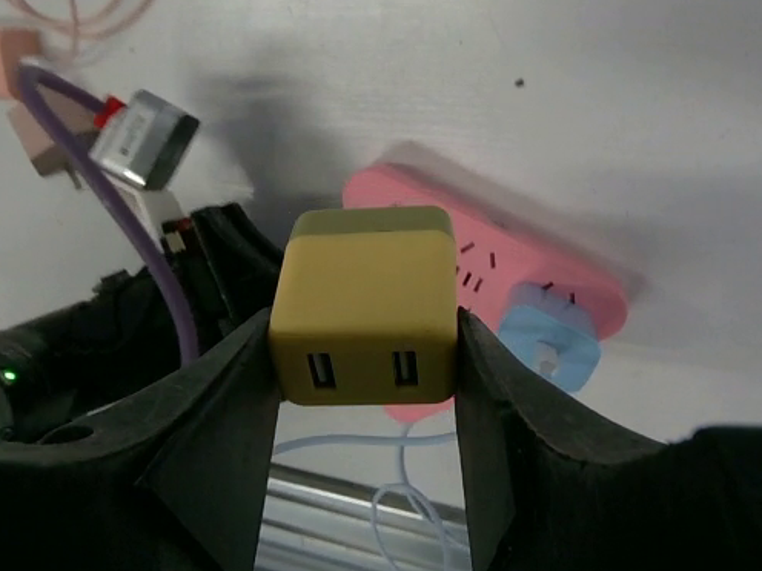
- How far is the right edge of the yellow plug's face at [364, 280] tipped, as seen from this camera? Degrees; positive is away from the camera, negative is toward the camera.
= -7
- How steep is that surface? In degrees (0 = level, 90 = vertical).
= 66°
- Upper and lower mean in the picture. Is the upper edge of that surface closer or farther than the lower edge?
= farther
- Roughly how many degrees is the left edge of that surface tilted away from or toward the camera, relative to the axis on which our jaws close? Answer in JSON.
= {"direction": "away", "degrees": 3}
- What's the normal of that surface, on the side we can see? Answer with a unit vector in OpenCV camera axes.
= (-0.07, -0.66, -0.75)
